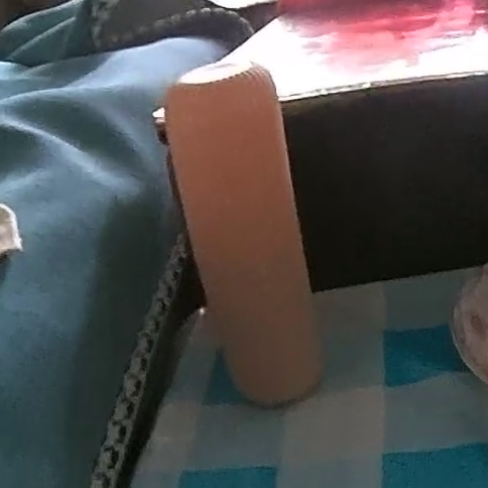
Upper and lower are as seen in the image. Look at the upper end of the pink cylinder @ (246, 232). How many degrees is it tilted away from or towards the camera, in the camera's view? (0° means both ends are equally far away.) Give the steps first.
Ends: upper (213, 63); lower (289, 401)
Axis, lower to upper (right, down, forward): [-0.23, -0.88, -0.41]
Result: Towards by 25 degrees
